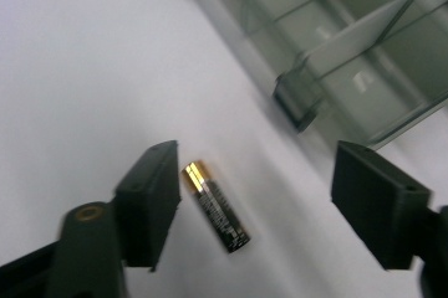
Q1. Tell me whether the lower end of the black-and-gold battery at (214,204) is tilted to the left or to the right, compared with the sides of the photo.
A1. Right

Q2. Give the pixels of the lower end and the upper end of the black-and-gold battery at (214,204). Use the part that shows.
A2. (241,246) and (188,164)

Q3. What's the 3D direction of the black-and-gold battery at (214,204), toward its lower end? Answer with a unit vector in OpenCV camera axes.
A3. x=0.55, y=0.80, z=-0.24

